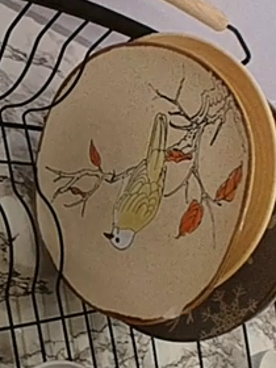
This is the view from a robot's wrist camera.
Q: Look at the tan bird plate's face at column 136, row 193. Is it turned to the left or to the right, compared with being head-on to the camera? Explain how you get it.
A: Normal (right, down, forward): (-0.52, -0.09, -0.85)
Result: To the left
